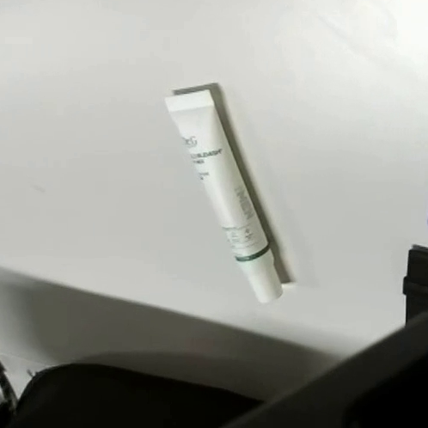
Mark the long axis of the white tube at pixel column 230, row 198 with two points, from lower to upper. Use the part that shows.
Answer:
column 273, row 299 and column 185, row 92
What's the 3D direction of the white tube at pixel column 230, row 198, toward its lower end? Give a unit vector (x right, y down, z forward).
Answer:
x=0.36, y=0.88, z=0.31
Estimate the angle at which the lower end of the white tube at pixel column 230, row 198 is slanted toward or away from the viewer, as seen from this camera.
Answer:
Away from the viewer by 18°.
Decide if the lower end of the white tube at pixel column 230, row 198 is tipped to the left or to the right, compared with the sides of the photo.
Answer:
To the right.
